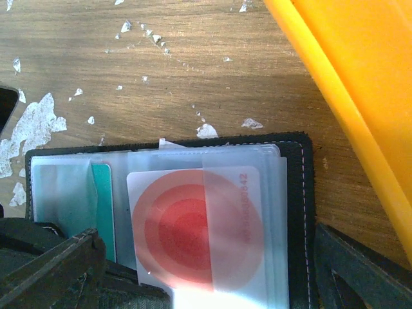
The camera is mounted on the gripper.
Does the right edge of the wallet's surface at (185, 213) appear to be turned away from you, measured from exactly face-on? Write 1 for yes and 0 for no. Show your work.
Normal (right, down, forward): [-0.37, 0.05, -0.93]
Result: 0
